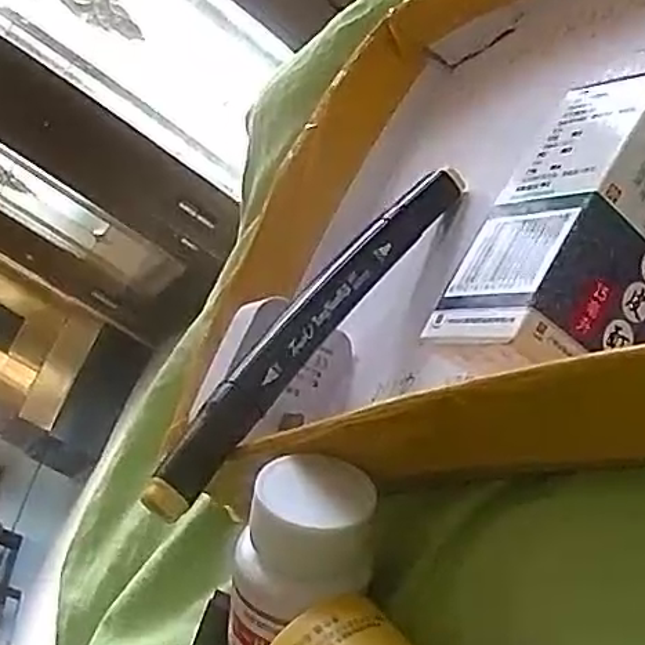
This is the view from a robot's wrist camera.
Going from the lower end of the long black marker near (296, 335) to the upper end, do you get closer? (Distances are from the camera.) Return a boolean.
False
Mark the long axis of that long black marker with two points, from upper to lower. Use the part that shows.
(456, 175) and (156, 514)
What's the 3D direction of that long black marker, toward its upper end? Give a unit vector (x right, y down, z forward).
[0.57, -0.63, 0.53]
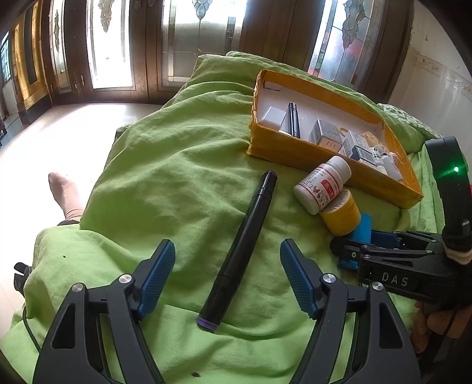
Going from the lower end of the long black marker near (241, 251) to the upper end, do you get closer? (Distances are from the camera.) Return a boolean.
False
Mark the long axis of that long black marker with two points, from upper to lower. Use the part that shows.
(272, 170) and (205, 329)
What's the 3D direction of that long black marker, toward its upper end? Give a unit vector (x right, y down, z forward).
[0.36, -0.71, 0.60]
